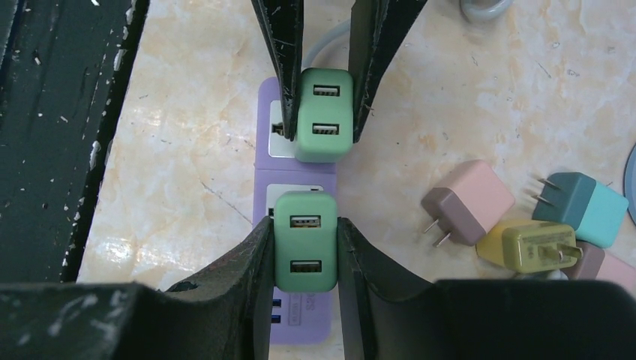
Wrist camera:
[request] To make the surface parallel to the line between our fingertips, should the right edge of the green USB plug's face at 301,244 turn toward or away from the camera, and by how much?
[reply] turn it 1 deg toward the camera
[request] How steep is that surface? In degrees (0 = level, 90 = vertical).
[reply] 5 deg
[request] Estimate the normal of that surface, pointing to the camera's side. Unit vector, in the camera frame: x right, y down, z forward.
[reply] (0.02, -0.01, -1.00)
